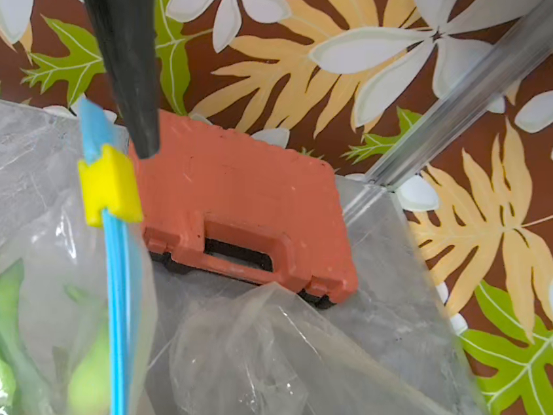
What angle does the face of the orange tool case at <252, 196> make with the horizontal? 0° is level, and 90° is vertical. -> 1°
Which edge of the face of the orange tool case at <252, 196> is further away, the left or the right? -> right
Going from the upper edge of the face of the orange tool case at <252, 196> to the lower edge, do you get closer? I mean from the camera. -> yes
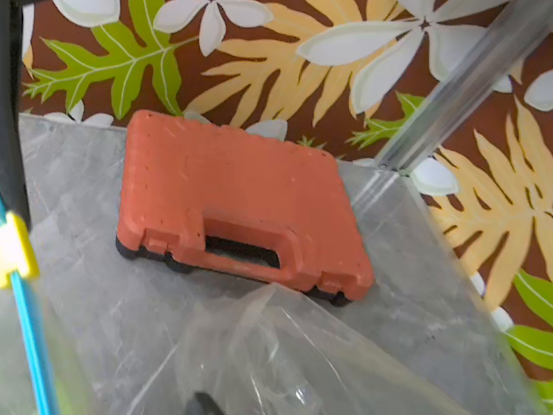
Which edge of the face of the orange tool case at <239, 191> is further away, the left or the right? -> right
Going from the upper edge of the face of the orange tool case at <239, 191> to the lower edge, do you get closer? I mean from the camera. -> yes
